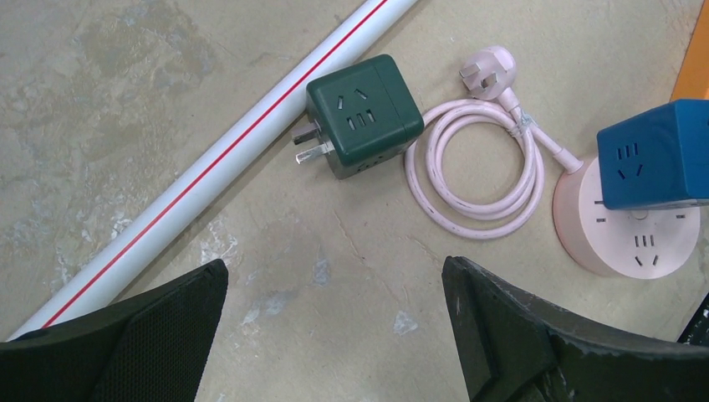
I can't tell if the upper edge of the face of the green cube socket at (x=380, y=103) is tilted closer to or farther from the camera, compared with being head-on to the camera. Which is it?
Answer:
farther
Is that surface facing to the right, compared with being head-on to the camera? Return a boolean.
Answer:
true
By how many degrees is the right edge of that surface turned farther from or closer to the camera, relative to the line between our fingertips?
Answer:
7 degrees farther
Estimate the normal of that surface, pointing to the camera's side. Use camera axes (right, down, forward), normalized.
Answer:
x=0.11, y=-0.12, z=-0.99
